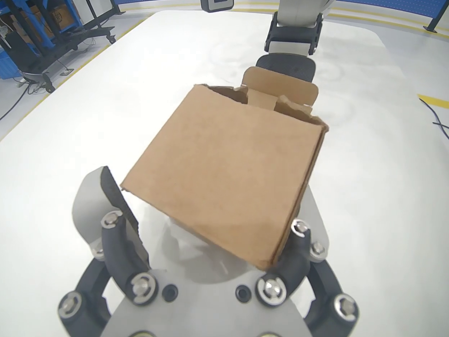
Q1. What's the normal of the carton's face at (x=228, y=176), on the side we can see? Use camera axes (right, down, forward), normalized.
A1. [-0.01, -0.38, -0.92]

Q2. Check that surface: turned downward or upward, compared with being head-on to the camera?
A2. Upward.

